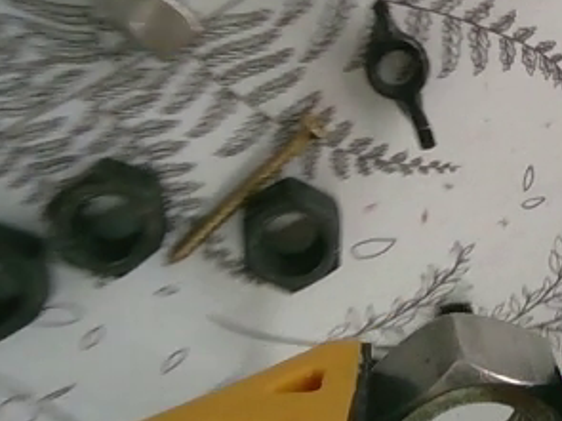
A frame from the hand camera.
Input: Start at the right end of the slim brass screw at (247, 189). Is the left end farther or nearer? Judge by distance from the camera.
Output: farther
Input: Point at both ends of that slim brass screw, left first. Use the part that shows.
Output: (169, 260) and (320, 122)
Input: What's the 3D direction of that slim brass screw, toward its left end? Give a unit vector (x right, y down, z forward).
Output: [-0.71, 0.64, 0.30]
